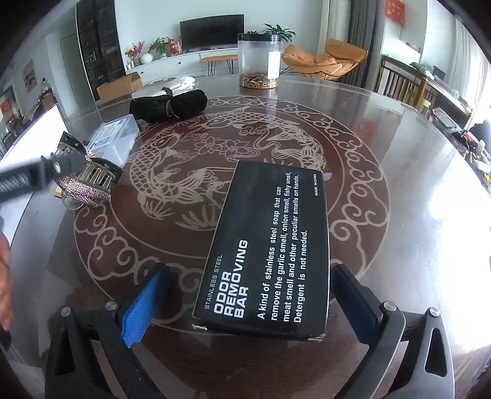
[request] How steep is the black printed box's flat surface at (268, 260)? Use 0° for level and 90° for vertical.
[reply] 2°
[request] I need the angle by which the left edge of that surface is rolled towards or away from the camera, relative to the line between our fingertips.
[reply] Towards by 1°
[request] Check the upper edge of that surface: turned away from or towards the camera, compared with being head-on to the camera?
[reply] Away
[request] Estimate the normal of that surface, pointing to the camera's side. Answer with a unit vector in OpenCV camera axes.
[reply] (0.01, -0.65, -0.76)
